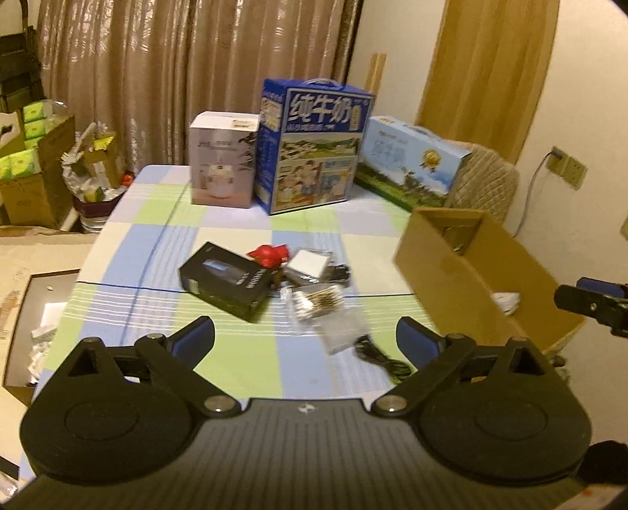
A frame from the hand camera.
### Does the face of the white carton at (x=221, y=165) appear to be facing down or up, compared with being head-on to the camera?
Down

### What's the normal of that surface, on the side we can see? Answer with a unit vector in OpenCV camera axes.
[0.12, 0.65, -0.75]

